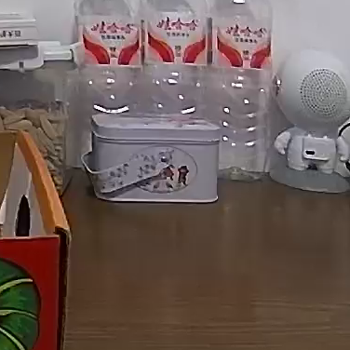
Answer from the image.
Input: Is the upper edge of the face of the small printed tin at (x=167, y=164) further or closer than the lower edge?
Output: closer
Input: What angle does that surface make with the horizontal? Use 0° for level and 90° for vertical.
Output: 87 deg
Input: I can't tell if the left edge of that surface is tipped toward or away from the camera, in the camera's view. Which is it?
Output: toward
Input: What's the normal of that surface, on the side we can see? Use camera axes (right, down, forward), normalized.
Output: (0.26, 0.18, -0.95)
